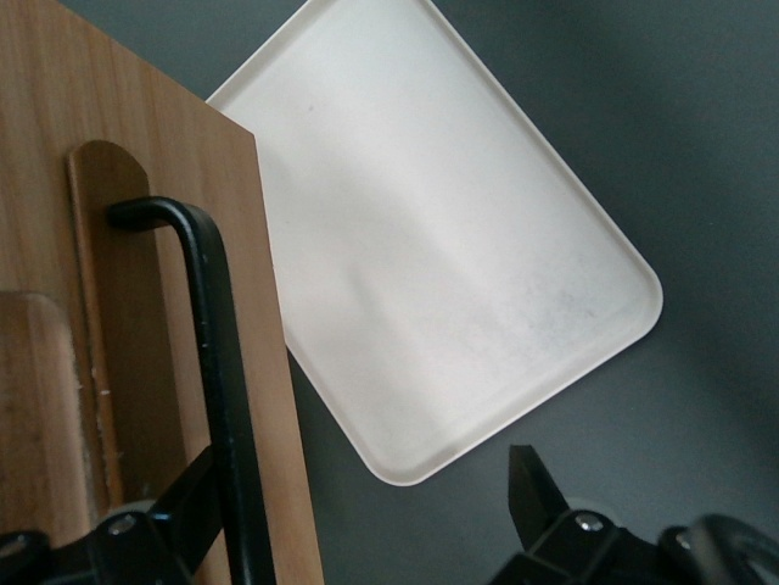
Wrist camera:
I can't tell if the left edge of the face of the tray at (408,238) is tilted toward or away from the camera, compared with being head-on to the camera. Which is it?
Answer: away
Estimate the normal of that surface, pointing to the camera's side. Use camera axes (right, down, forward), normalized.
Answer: x=-0.26, y=0.01, z=-0.96
